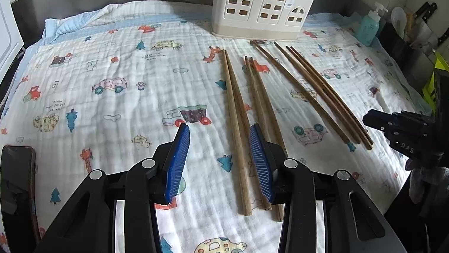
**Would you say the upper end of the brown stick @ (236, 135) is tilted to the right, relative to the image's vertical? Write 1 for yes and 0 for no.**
0

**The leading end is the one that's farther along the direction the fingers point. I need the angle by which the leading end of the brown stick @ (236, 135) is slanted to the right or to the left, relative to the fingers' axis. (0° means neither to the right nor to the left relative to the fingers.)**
6 deg left

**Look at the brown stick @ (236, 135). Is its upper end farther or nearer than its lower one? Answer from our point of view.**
farther

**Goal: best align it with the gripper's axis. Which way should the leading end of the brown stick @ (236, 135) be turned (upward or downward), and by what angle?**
turn it 32 deg down

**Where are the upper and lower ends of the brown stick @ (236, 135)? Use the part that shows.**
(223, 53) and (248, 215)

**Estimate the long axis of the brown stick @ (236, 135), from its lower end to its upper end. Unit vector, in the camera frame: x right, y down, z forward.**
x=-0.10, y=-0.87, z=0.48

